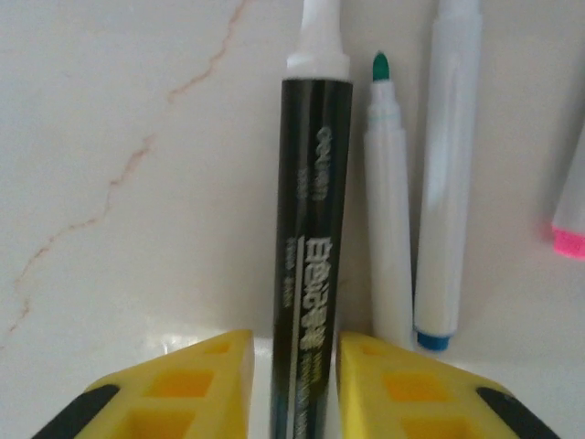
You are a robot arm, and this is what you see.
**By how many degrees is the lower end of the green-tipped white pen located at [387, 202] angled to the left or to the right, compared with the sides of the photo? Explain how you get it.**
Ends: lower [392, 349]; upper [381, 51]
Result: 2 deg right

